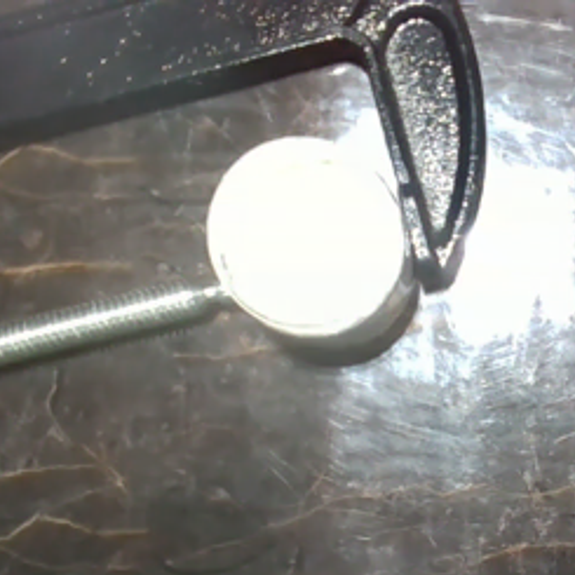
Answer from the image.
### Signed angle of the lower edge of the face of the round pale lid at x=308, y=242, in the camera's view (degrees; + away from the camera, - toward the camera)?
-5

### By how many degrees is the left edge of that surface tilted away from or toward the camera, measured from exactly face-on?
5 deg away.

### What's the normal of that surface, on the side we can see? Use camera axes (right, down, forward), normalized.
(-0.11, -0.05, -0.99)

